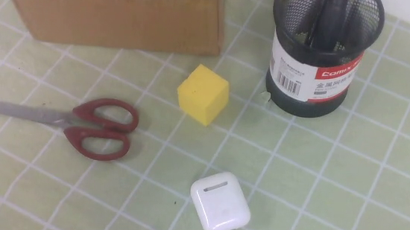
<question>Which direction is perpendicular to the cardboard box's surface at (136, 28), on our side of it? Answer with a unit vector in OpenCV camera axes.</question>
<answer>(-0.12, 0.85, -0.51)</answer>
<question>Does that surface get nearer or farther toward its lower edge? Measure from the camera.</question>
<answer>farther</answer>
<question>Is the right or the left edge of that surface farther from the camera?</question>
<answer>the left edge</answer>
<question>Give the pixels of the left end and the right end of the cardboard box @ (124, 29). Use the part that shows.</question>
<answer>(16, 23) and (223, 34)</answer>
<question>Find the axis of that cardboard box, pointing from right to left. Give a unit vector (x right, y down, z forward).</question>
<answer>(-0.99, -0.06, 0.15)</answer>
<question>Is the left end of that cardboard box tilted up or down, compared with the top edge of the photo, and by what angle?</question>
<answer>3° up</answer>
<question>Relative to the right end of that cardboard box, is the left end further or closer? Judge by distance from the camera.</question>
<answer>further</answer>
